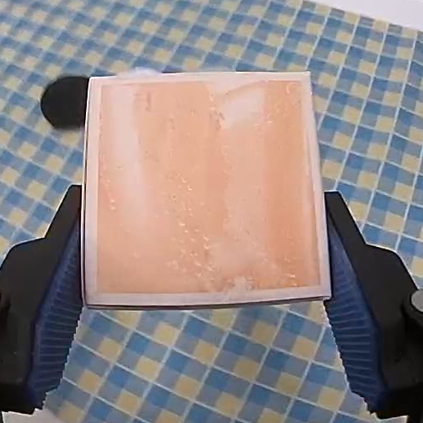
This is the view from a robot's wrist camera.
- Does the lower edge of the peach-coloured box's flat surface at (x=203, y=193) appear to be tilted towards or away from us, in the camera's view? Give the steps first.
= Normal (right, down, forward): [0.03, -0.15, -0.99]
Result: Towards.
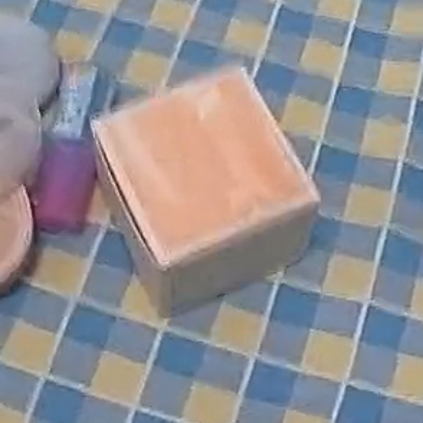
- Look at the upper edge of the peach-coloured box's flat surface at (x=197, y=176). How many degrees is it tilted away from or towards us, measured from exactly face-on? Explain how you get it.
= Normal (right, down, forward): [0.03, -0.40, -0.92]
Result: 26 degrees away.
